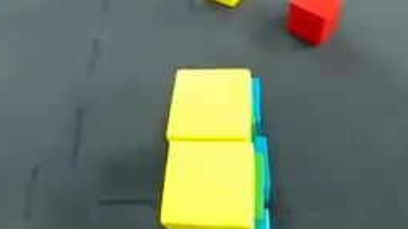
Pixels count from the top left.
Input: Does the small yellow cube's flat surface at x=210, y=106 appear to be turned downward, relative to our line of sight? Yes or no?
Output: No
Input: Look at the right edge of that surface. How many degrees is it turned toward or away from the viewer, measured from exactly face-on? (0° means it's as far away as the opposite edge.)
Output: Toward by 7°
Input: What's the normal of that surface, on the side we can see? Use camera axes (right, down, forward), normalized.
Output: (-0.13, -0.50, -0.85)
